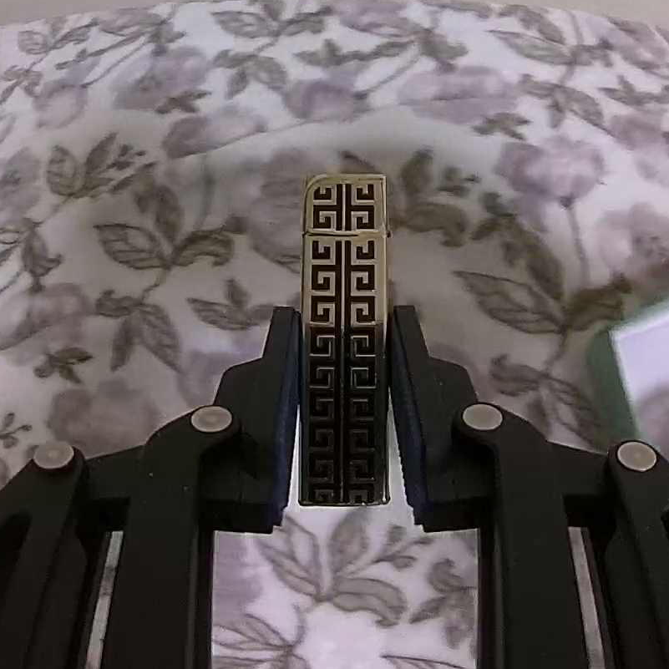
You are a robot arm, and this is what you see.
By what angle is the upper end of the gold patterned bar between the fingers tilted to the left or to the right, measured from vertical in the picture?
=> 1 degree to the right.
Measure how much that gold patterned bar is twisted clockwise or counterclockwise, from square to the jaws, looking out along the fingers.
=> 1 degree clockwise.
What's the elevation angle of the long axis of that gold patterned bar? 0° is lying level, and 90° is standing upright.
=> 14 degrees.
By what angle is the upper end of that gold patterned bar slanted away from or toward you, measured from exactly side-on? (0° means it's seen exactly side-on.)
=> 1 degree away from me.
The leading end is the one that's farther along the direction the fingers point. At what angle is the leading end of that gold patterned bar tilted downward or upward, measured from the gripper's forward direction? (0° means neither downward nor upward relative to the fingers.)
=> 57 degrees upward.
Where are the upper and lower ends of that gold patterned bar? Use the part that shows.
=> (344,174) and (340,505)
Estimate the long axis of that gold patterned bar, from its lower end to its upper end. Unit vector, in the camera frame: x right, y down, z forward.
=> [0.01, -1.00, 0.03]
